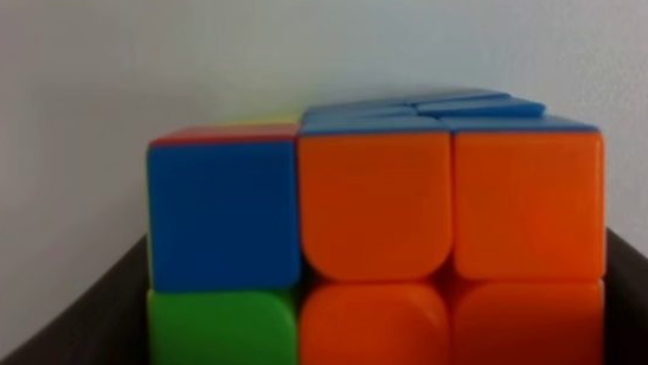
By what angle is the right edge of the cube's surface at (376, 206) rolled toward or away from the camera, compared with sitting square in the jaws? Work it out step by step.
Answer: Normal (right, down, forward): [-0.09, 0.17, -0.98]
Line between the fingertips: [1.00, -0.03, -0.04]
Result: toward by 3 degrees
